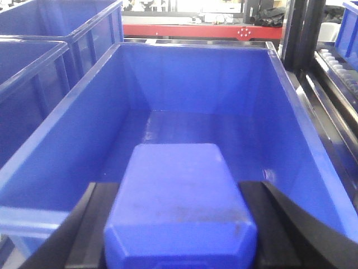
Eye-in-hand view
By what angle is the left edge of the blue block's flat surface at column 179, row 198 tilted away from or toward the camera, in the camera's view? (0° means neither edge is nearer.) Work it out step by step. Normal (right, down, forward): x=0.01, y=-0.92, z=-0.40
Result: 1 degree toward the camera
